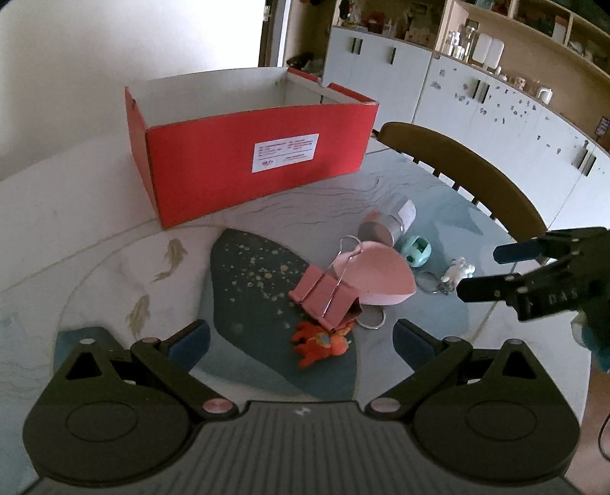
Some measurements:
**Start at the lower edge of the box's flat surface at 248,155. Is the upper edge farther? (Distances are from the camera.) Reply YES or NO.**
NO

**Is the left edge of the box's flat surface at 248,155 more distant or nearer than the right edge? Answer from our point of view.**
nearer

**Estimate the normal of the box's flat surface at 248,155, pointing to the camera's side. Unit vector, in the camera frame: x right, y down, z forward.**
x=0.58, y=0.68, z=-0.46

